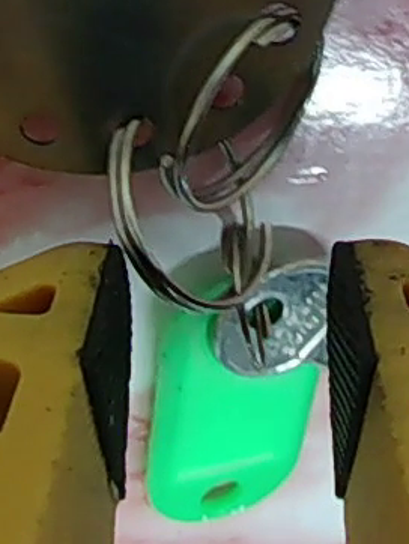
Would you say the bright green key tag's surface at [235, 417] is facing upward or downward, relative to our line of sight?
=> down
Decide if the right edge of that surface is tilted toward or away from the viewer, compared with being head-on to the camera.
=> away
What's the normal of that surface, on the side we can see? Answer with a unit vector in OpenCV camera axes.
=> x=0.34, y=0.61, z=-0.72
